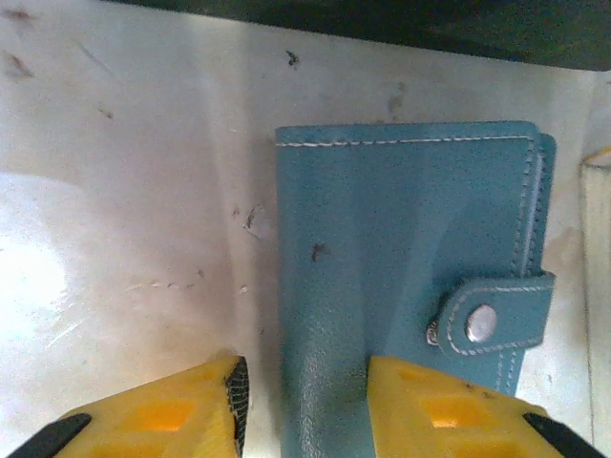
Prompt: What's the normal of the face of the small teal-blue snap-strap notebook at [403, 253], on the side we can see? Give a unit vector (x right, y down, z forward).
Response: [0.23, 0.24, -0.94]

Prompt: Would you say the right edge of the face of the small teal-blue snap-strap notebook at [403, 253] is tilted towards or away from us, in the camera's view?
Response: away from us

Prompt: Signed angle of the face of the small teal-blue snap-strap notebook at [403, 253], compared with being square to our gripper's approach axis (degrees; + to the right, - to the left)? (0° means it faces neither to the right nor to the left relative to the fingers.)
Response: 14

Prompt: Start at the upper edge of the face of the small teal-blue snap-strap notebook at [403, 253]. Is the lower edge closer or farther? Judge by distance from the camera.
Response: farther

